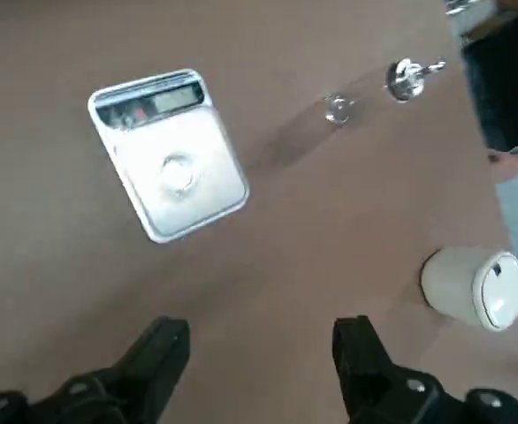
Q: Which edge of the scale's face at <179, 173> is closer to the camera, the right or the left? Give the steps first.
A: Normal (right, down, forward): x=0.36, y=0.02, z=-0.93
Result: The left edge.
